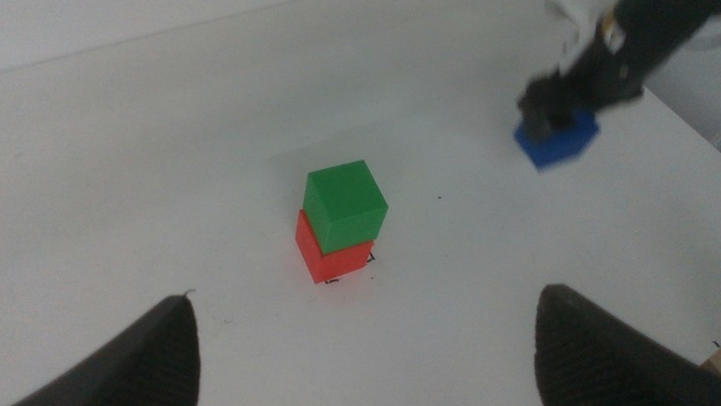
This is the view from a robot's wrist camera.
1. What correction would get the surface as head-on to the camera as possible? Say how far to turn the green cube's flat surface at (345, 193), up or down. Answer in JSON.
{"turn": "down", "degrees": 31}
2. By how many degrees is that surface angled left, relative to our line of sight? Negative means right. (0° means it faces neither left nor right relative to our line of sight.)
-11
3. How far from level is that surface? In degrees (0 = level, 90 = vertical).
5°.
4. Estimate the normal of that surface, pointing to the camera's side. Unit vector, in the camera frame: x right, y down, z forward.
[0.19, -0.49, -0.85]
